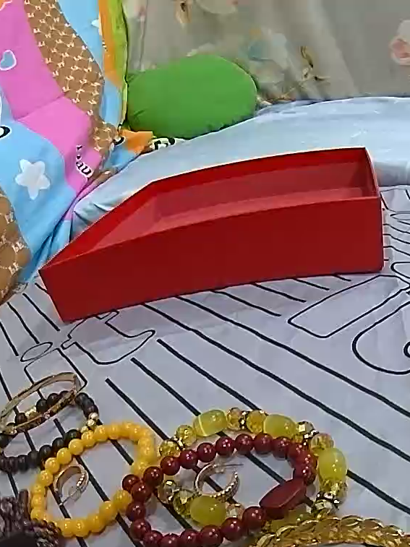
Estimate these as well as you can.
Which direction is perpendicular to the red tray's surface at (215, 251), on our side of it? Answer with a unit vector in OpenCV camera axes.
(-0.23, 0.46, -0.86)
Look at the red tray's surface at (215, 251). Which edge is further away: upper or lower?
Lower
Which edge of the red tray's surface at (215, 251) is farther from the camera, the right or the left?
Left
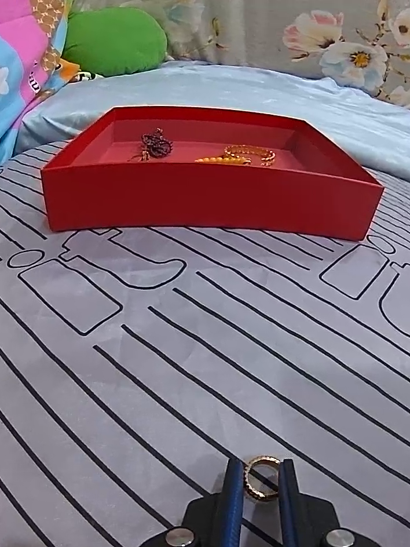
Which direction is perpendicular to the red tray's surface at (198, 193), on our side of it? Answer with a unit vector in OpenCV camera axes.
(0.04, 0.63, -0.78)
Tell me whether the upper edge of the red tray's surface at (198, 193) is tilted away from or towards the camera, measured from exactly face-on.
Towards
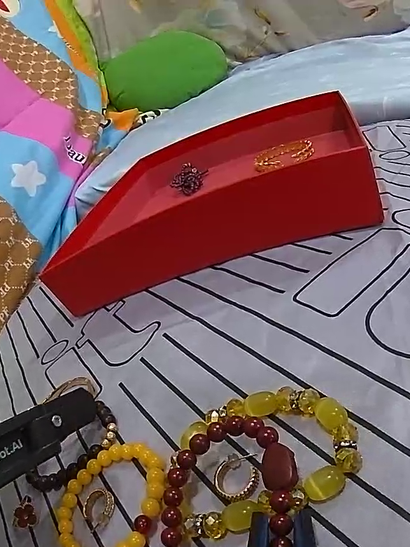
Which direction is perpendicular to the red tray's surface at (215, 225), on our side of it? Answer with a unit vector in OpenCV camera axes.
(-0.16, 0.62, -0.77)
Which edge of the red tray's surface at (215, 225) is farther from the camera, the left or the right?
Left
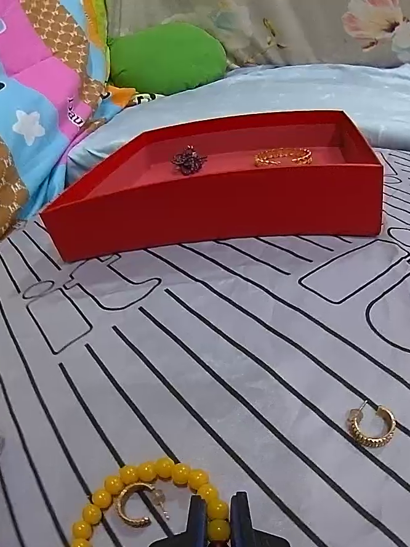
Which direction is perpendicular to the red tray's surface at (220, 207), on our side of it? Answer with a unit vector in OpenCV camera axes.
(-0.18, 0.60, -0.78)
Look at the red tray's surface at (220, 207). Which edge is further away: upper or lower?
Lower
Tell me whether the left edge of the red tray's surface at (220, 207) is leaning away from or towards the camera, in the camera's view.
Away
